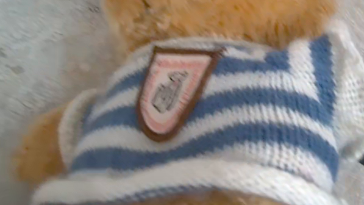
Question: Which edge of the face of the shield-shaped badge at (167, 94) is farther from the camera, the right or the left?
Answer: the left edge

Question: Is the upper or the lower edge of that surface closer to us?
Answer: the lower edge

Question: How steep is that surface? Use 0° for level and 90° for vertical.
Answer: 51°

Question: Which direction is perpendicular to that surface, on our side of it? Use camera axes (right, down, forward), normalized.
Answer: [-0.57, -0.44, -0.69]

